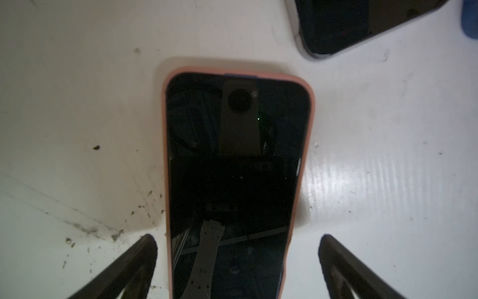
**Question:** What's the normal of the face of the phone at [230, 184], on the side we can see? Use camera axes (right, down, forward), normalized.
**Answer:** (0.02, 0.27, -0.96)

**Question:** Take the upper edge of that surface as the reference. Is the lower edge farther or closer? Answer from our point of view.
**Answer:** Farther

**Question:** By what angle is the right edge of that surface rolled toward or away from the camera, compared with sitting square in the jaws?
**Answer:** 0°

